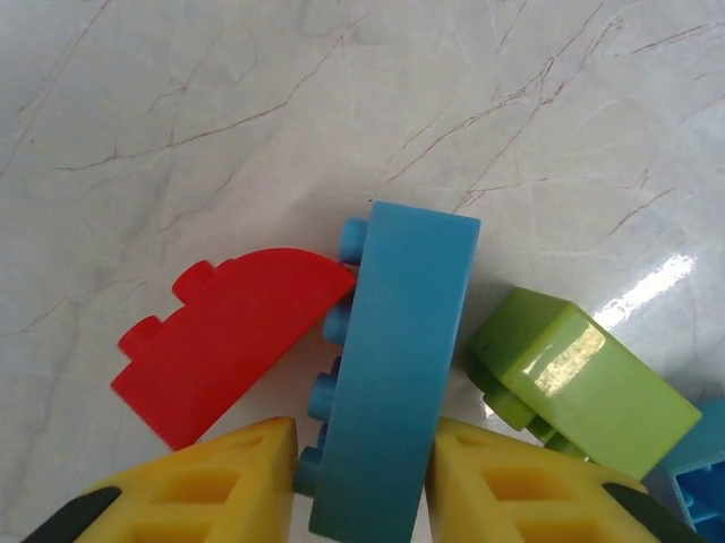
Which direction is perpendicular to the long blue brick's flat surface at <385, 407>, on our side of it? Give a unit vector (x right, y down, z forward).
x=-0.09, y=0.04, z=-0.99
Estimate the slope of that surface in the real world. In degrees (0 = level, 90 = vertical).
4 deg
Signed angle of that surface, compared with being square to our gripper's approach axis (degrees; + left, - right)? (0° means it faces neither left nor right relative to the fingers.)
7
